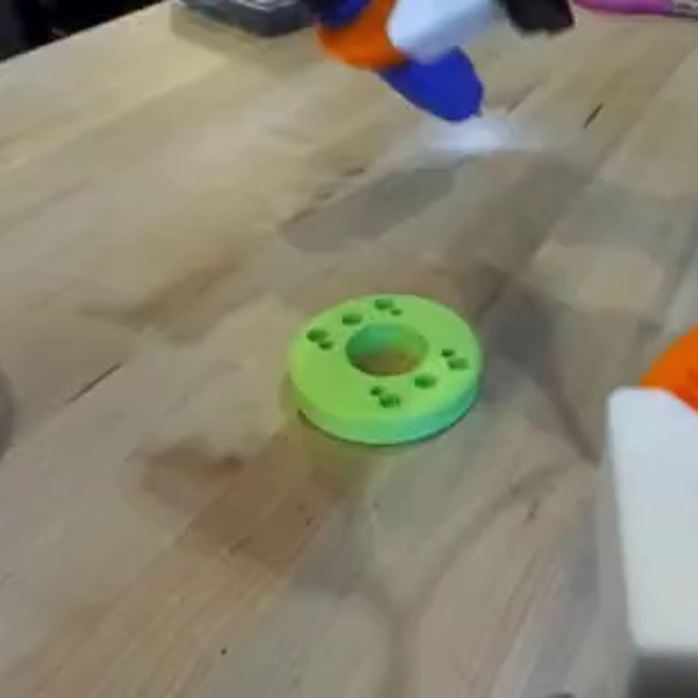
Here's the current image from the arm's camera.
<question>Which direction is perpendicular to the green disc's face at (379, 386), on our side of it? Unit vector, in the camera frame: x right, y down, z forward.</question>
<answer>(-0.07, -0.74, -0.67)</answer>
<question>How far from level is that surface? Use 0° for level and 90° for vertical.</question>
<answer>1°</answer>
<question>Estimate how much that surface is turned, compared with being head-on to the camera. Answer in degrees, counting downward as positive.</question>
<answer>-45</answer>
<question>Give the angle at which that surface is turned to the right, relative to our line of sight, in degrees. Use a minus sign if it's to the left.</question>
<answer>-4</answer>
